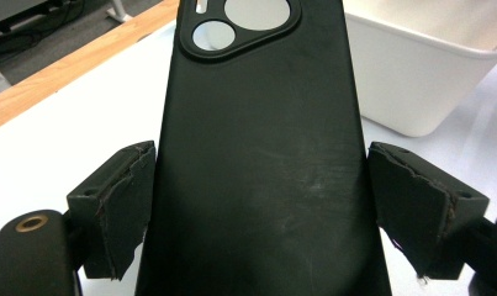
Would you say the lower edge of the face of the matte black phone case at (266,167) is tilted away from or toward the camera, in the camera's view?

toward

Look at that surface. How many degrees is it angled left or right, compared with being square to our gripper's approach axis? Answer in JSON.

{"direction": "right", "degrees": 2}

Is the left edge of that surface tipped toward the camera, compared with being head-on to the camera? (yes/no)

yes

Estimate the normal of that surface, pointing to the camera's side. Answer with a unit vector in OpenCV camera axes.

[0.08, -0.34, -0.94]

